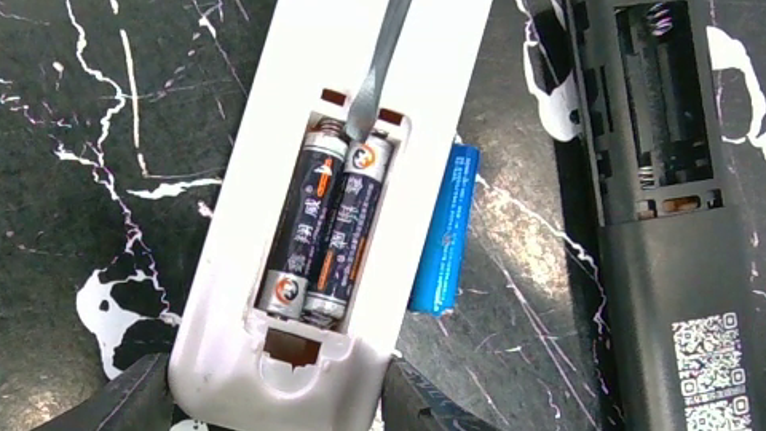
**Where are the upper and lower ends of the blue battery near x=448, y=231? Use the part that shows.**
x=467, y=146 and x=429, y=314

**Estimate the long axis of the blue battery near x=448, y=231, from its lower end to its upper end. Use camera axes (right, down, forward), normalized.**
(0.21, -0.97, 0.14)

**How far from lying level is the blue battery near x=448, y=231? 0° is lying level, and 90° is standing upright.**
2 deg

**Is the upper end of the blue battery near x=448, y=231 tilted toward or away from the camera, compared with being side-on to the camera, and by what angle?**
8 deg away

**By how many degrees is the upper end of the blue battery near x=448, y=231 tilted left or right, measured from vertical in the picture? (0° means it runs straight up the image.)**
13 deg right

